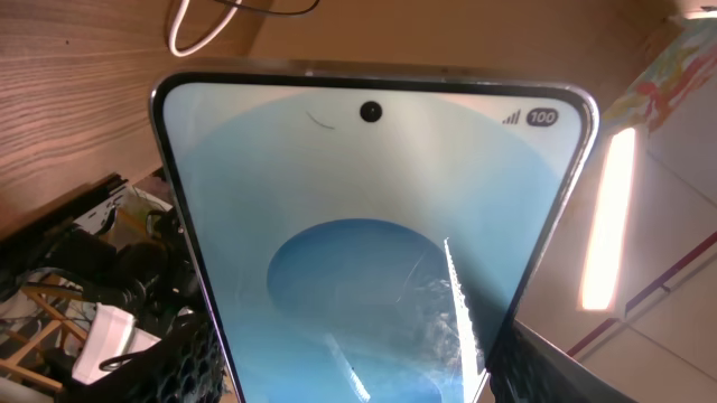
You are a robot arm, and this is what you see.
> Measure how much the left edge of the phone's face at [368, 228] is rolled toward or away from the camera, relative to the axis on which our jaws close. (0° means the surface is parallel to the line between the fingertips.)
away from the camera by 1°
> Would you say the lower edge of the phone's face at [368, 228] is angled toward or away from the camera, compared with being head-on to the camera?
away from the camera
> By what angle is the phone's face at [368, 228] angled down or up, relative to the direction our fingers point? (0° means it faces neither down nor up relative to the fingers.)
down by 4°
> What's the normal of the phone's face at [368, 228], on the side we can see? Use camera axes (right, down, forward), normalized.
(-0.02, 0.50, -0.86)
